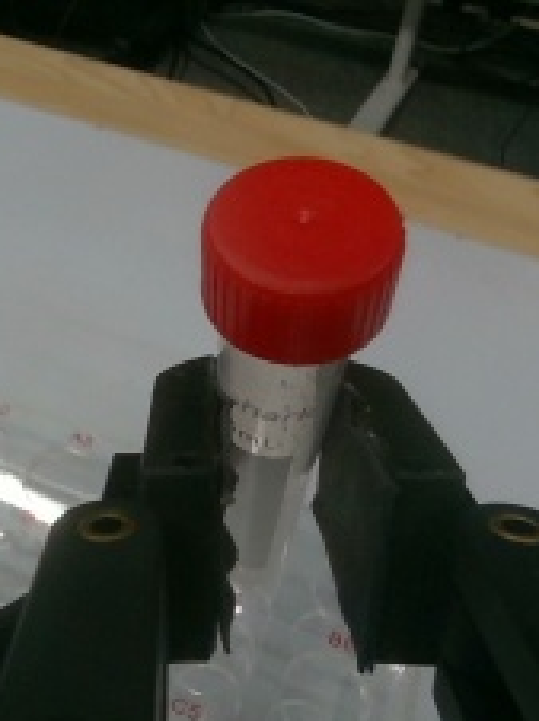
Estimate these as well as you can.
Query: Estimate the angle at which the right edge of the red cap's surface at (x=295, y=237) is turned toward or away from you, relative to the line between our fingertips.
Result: Toward me by 2 deg
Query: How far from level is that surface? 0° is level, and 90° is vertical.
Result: 8 deg
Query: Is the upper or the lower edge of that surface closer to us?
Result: The lower edge
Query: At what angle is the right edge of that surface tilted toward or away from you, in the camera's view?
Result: Away from me by 6 deg
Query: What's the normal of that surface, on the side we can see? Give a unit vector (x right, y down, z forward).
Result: (0.06, -0.54, -0.84)
